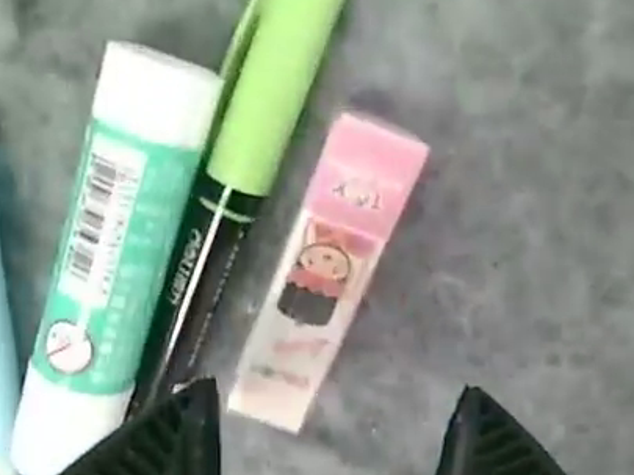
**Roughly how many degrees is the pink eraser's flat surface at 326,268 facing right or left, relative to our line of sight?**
3 deg right

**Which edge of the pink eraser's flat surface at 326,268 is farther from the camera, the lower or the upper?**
lower

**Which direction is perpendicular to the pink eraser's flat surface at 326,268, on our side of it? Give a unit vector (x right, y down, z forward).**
[0.04, 0.27, -0.96]

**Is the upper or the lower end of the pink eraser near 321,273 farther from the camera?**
lower

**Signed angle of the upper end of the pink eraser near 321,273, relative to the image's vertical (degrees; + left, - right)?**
-22

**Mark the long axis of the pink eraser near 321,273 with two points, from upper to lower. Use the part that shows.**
382,121 and 262,422

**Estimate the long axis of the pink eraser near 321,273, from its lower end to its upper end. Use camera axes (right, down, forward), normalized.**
[0.35, -0.91, -0.23]

